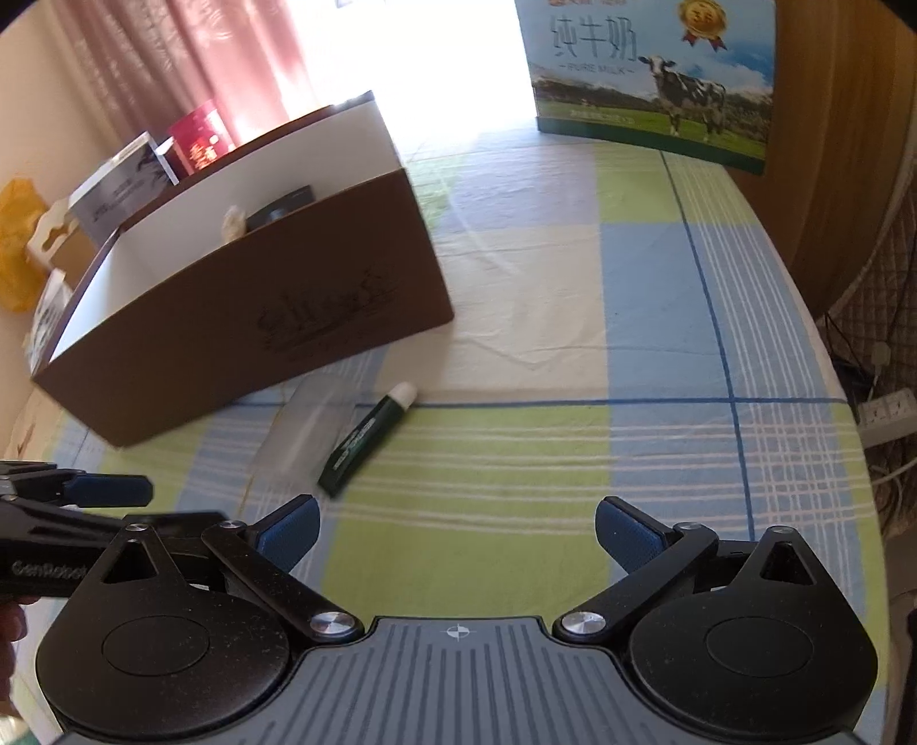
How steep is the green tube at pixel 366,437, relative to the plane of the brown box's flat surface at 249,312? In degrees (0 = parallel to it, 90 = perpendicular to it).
37°
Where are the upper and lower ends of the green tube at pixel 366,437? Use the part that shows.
412,384 and 321,490
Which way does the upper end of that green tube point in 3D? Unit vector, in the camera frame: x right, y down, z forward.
(0.61, -0.72, 0.33)
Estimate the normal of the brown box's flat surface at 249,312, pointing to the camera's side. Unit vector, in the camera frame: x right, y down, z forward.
(0.23, 0.75, -0.62)
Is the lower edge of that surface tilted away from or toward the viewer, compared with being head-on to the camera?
Away from the viewer
